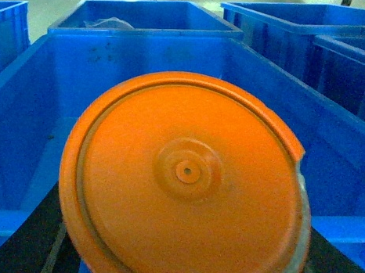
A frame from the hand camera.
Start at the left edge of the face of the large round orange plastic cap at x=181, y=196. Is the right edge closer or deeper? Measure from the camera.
Deeper

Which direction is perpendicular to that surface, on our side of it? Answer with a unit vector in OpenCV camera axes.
x=0.17, y=-0.08, z=-0.98

